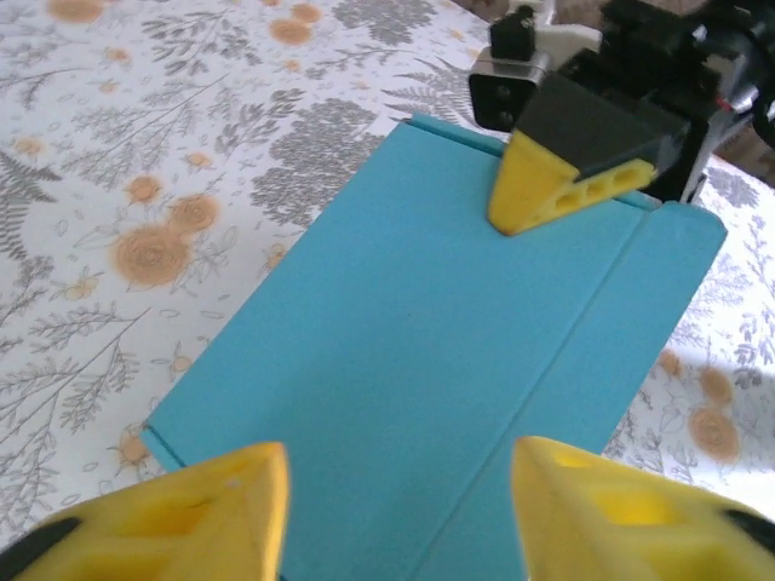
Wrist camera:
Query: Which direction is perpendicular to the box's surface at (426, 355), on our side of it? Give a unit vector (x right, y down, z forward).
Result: [-0.21, -0.48, -0.85]
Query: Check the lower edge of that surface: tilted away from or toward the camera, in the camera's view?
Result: toward the camera
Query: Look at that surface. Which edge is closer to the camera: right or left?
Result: the right edge
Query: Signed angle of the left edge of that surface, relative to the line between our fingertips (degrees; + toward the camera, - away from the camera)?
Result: -11
